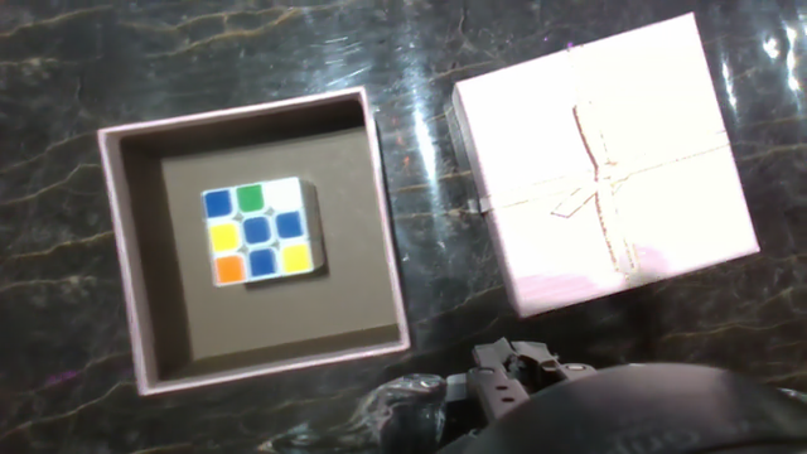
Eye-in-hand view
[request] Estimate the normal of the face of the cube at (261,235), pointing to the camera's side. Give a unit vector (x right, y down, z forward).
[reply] (-0.02, -0.01, -1.00)
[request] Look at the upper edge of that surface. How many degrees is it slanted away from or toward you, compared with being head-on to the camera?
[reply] 0°
